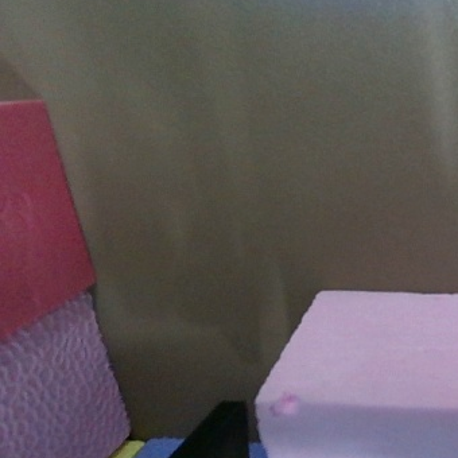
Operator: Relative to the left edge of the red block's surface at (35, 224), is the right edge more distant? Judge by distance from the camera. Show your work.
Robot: Normal (right, down, forward): (0.88, -0.05, -0.47)
Result: Yep
